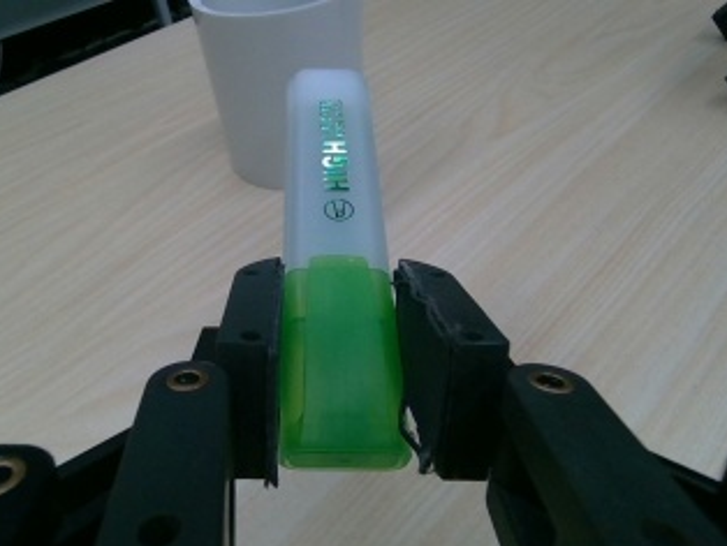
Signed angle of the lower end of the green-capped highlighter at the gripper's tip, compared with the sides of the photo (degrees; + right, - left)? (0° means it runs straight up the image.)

1

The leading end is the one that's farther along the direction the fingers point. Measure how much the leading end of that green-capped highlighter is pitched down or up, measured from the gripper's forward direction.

39° up

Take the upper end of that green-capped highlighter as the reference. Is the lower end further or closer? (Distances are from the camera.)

closer

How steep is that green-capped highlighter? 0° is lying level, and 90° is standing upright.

10°

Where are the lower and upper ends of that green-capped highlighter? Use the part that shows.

(343, 468) and (333, 68)

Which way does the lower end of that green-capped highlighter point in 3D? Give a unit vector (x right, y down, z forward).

[0.05, 0.83, -0.56]

